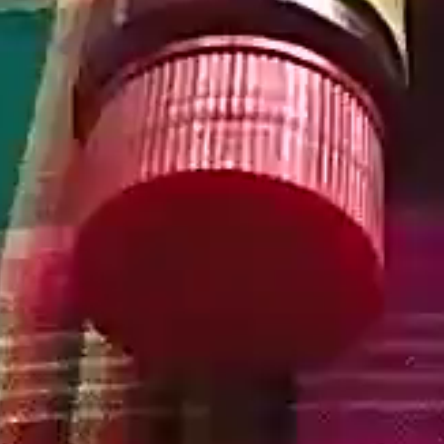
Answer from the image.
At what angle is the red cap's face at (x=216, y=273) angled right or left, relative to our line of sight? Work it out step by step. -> Normal (right, down, forward): x=-0.09, y=0.68, z=-0.73
Result: Left by 7°
